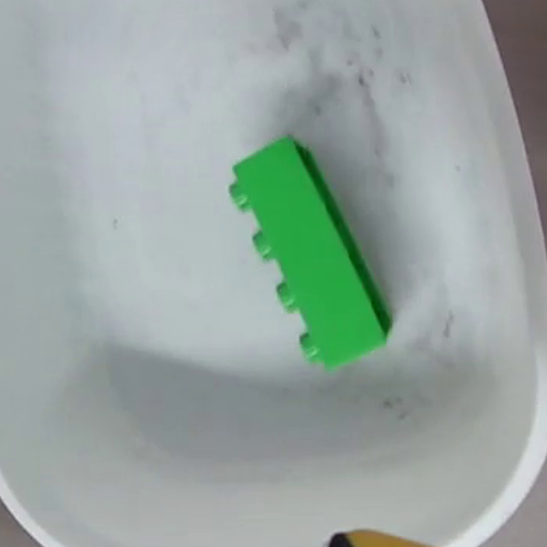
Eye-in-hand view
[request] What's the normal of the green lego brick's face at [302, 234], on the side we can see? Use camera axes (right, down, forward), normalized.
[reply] x=-0.22, y=0.03, z=-0.98
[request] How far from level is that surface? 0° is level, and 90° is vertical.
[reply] 4 deg
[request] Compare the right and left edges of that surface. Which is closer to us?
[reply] right
